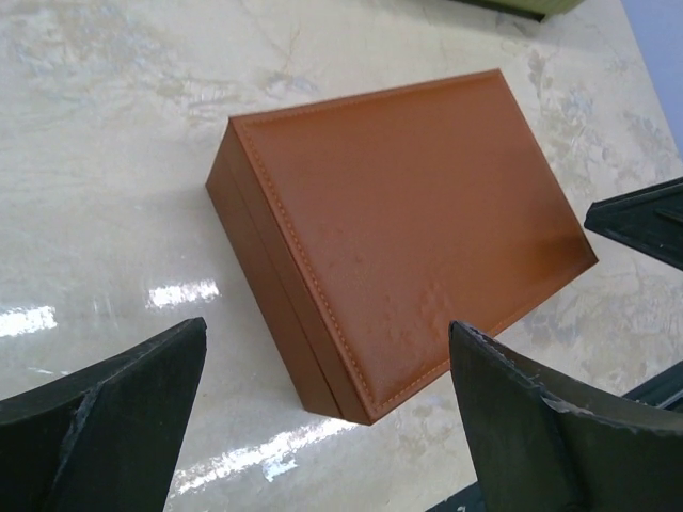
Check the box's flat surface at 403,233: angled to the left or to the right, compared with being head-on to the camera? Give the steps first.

Normal (right, down, forward): [0.42, -0.24, -0.88]
Result: Right

